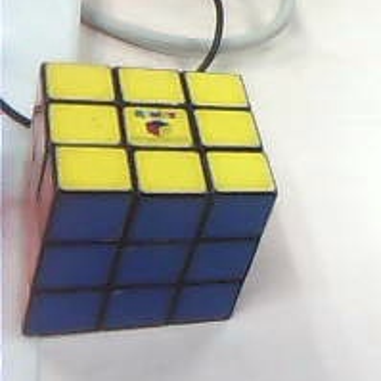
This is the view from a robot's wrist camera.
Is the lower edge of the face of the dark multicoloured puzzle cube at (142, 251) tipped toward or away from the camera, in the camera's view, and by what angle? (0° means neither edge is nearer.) 47 degrees away
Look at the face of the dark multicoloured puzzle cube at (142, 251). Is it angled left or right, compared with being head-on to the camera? Right
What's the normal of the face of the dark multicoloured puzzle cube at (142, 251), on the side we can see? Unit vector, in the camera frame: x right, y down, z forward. (0.14, 0.69, -0.71)
